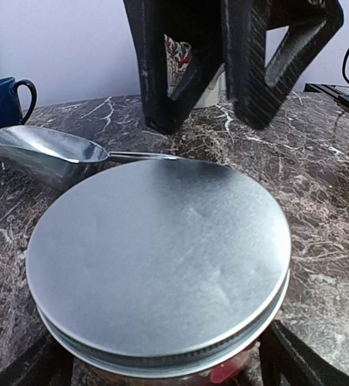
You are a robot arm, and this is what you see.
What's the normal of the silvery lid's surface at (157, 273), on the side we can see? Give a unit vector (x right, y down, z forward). [-0.07, -0.76, -0.65]
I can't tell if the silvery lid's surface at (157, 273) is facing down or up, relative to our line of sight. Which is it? up
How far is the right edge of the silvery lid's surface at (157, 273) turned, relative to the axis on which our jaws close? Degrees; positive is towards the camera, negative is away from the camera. 4
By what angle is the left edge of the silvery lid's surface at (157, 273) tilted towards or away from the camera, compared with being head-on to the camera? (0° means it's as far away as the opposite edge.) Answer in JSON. {"direction": "away", "degrees": 8}
